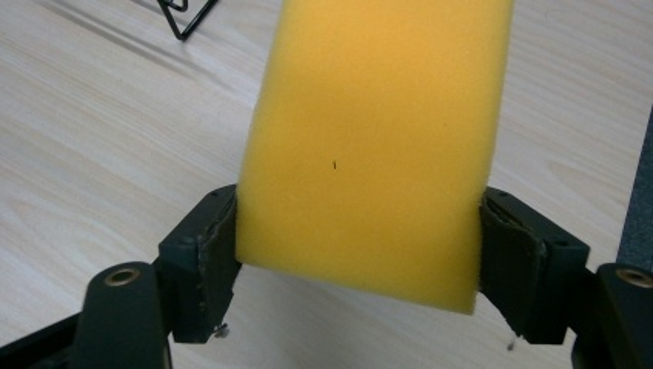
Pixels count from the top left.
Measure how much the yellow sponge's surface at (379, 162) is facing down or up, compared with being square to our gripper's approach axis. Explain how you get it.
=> Normal (right, down, forward): x=-0.04, y=-0.09, z=-1.00
Fingers: x=-0.01, y=-0.30, z=0.96
Result: 22 degrees up
